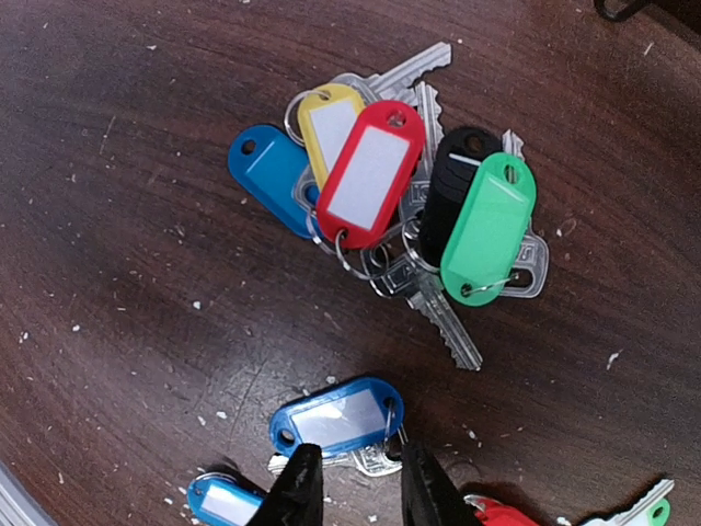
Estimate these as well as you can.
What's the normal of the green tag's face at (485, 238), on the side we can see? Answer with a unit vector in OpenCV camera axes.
(0.02, -0.06, -1.00)

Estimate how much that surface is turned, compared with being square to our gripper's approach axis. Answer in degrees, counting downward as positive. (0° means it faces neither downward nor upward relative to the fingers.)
-27

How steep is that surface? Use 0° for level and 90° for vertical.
10 degrees.

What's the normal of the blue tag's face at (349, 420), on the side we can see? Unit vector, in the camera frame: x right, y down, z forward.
(-0.14, -0.01, -0.99)

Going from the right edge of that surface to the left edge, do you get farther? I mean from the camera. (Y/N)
Y

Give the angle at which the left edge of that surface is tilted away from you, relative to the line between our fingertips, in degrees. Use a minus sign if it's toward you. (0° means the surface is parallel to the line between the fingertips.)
7

